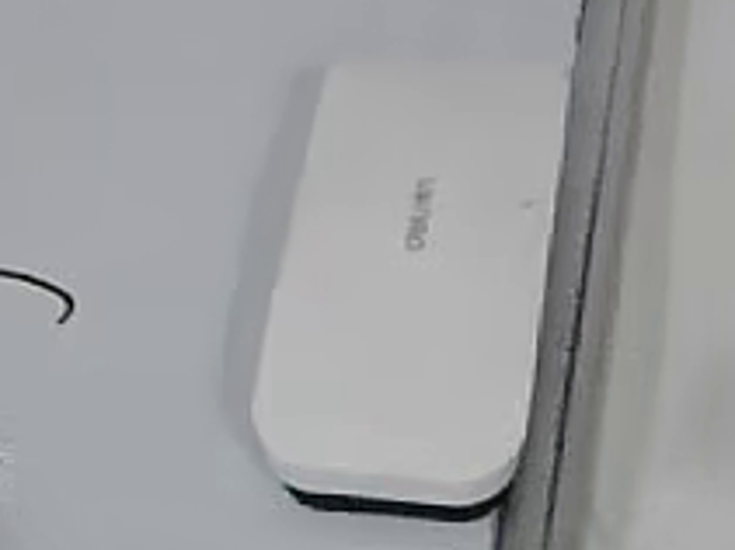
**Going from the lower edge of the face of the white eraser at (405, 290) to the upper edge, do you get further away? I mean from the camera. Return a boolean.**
true

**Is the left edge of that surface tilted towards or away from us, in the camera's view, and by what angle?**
3° away

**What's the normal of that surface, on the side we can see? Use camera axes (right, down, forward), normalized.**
[-0.06, -0.67, -0.74]

